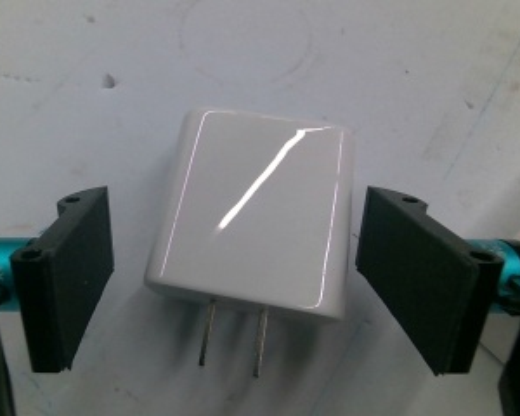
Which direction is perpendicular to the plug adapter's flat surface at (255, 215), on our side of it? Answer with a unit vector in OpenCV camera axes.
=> [0.10, -0.37, -0.92]
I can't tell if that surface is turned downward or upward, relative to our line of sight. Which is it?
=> Upward.
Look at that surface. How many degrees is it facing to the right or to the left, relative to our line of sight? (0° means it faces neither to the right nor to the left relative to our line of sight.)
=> 6° to the right.
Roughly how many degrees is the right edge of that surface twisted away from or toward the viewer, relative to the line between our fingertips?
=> 2° toward the viewer.
